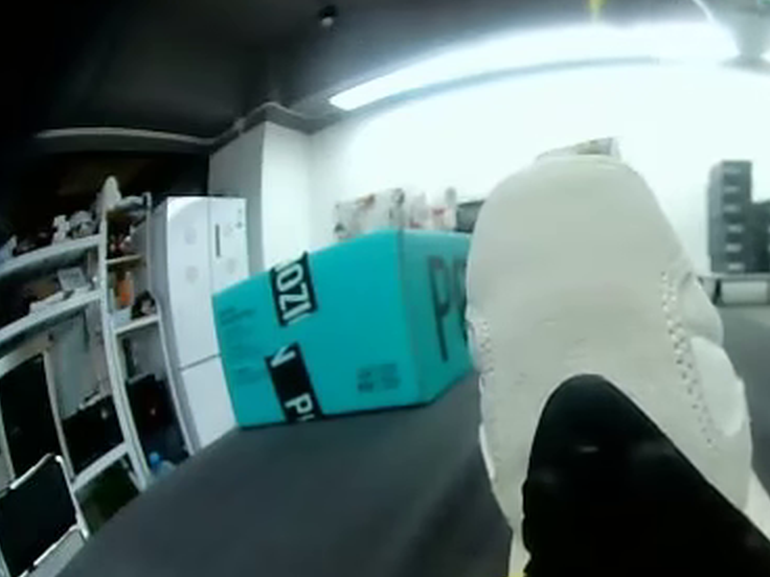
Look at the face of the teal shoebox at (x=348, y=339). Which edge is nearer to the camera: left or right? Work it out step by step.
Normal (right, down, forward): (-0.48, 0.09, -0.87)
Result: right
